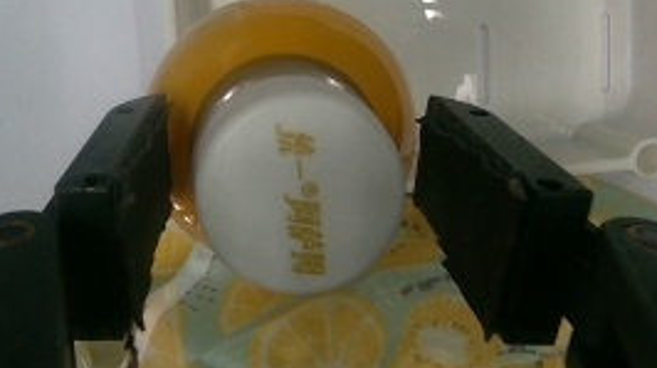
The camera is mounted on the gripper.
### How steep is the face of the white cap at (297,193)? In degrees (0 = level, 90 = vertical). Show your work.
Normal (right, down, forward): (0.13, 0.35, -0.93)
Up: (0.16, 0.28, -0.95)
Result: 4°.

